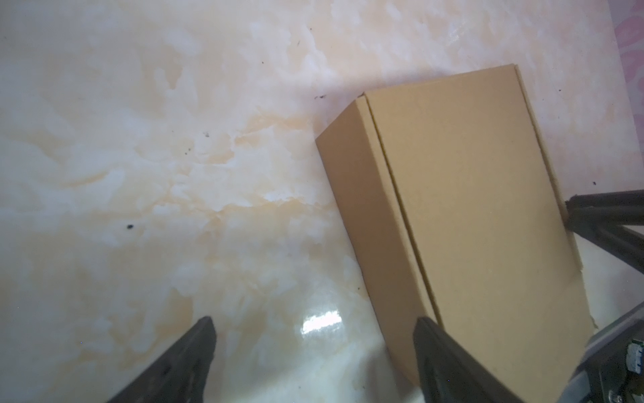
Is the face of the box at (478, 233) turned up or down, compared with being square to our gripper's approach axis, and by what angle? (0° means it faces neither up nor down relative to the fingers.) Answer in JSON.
{"direction": "up", "degrees": 35}
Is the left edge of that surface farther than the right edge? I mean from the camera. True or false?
false
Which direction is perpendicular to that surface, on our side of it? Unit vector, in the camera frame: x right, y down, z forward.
x=0.43, y=-0.13, z=-0.89
